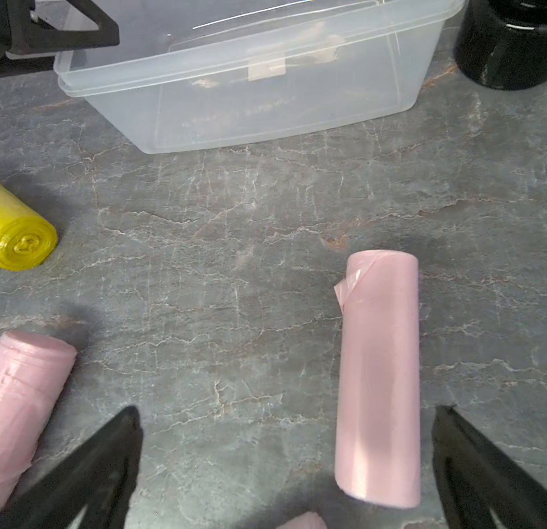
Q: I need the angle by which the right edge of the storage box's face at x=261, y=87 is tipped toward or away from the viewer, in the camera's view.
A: away by 3 degrees
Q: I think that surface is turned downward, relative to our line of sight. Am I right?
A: yes
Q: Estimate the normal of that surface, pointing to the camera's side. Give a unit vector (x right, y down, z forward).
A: (0.06, 0.96, -0.26)
